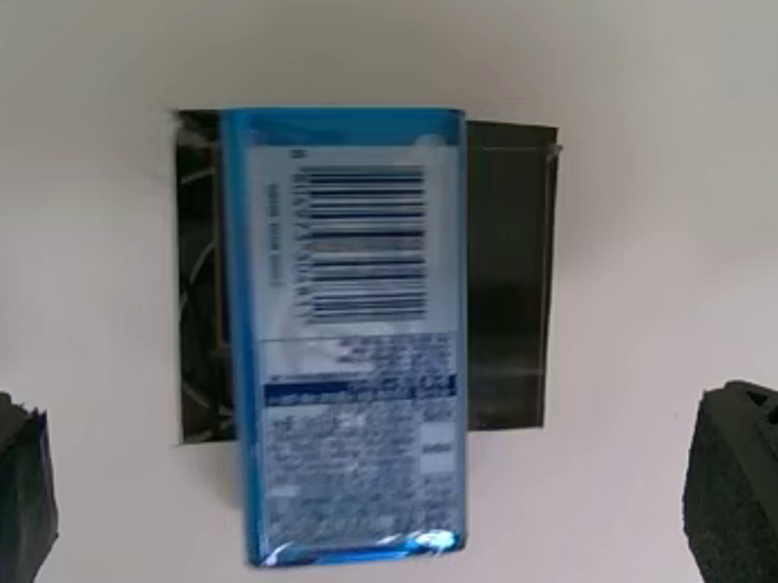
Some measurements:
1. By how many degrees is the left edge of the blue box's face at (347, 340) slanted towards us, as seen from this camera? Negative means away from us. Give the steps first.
Normal (right, down, forward): (0.13, 0.13, -0.98)
Result: 5
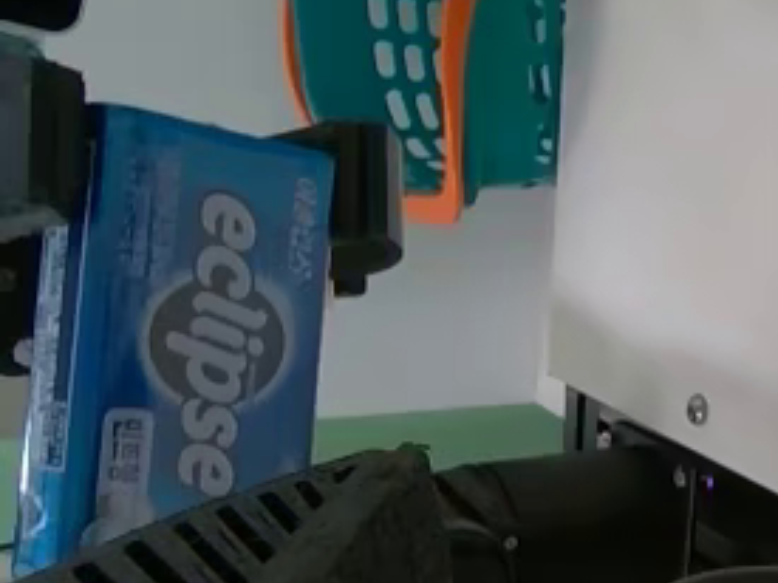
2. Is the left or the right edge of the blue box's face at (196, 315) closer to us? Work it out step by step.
Normal (right, down, forward): (0.49, -0.04, -0.87)
Result: Left
